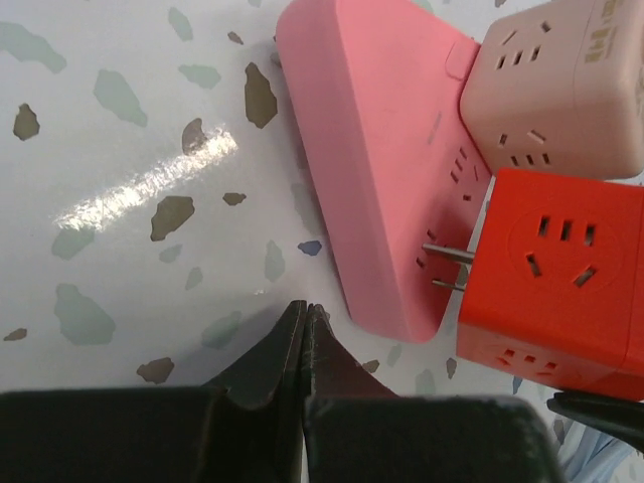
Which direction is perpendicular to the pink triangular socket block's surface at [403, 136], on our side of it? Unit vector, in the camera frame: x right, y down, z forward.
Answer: (0.65, 0.05, -0.75)
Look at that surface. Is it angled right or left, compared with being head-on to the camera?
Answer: Right.
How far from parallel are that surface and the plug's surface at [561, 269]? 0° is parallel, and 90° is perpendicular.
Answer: 63 degrees.
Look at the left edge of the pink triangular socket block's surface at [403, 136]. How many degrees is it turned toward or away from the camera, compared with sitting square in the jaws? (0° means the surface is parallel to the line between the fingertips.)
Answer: Toward by 41 degrees.
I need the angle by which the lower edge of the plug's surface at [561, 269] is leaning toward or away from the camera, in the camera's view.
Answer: Toward by 24 degrees.
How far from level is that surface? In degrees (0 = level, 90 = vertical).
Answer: 53 degrees.
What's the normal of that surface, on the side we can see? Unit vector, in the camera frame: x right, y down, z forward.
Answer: (-0.26, -0.45, -0.85)
